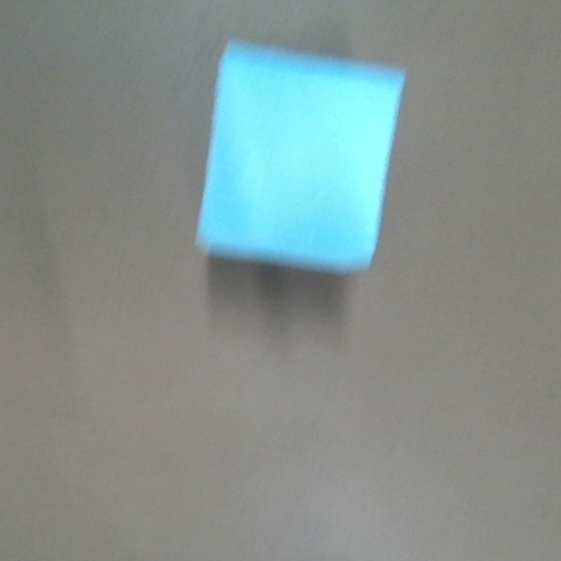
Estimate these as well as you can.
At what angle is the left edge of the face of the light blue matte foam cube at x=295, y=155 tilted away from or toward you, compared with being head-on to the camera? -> toward by 5 degrees
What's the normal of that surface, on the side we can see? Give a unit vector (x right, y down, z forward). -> [0.06, -0.01, -1.00]
